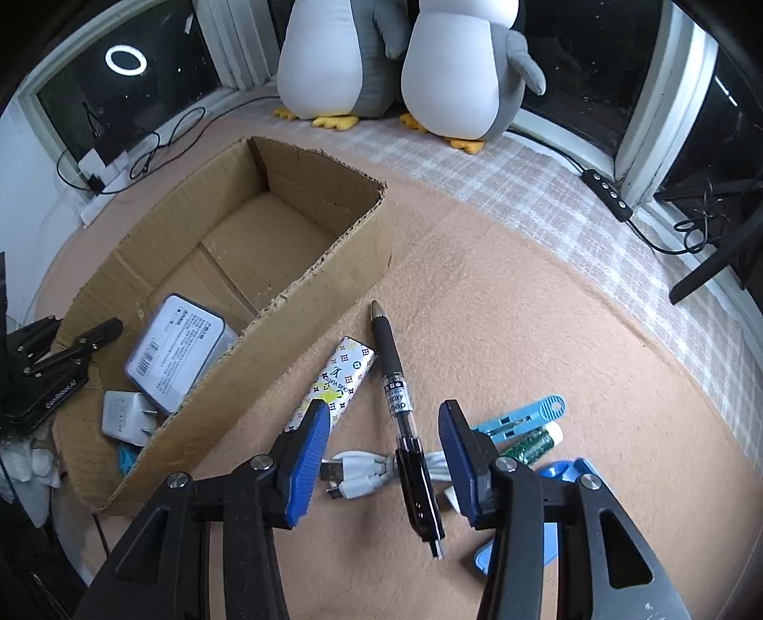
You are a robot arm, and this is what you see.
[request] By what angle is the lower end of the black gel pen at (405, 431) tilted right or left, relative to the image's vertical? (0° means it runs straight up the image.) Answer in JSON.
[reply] {"direction": "right", "degrees": 13}
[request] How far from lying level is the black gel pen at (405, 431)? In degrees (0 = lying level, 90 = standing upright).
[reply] 11 degrees
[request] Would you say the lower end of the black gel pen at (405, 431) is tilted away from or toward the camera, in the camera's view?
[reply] Toward
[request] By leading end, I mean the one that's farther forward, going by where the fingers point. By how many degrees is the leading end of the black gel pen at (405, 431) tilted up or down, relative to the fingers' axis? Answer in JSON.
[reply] {"direction": "up", "degrees": 40}
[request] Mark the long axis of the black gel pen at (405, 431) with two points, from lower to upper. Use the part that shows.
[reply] (433, 560) and (375, 300)
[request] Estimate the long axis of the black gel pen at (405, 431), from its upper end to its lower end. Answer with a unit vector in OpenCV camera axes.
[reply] [0.18, 0.76, -0.63]
